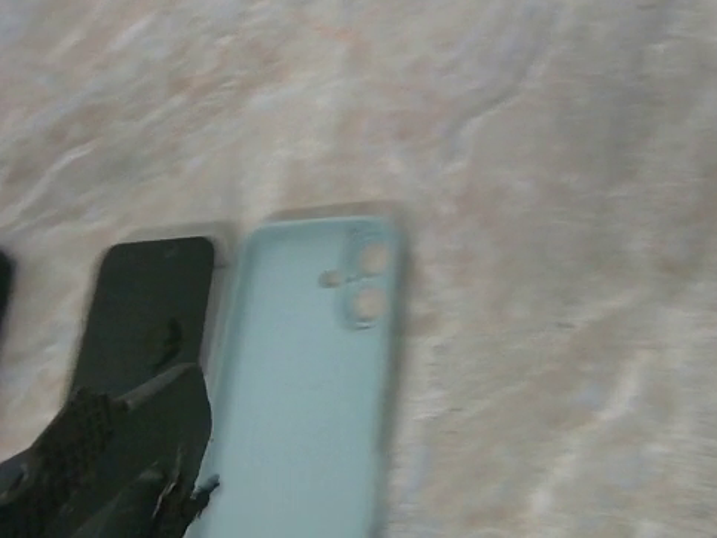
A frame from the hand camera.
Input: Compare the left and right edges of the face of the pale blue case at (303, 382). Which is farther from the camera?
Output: left
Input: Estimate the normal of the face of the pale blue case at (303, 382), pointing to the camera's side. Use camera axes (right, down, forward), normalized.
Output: [-0.45, -0.24, -0.86]
